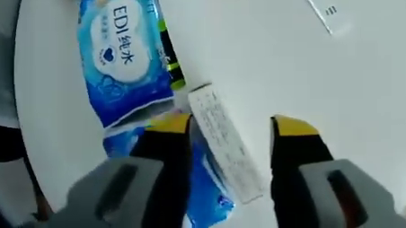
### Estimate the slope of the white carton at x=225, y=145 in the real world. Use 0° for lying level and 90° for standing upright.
0 deg

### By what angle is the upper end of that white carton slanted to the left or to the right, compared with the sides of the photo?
28 deg left

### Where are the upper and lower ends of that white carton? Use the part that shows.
x=197, y=88 and x=256, y=198

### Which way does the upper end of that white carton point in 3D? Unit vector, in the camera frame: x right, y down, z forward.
(-0.41, -0.91, 0.01)

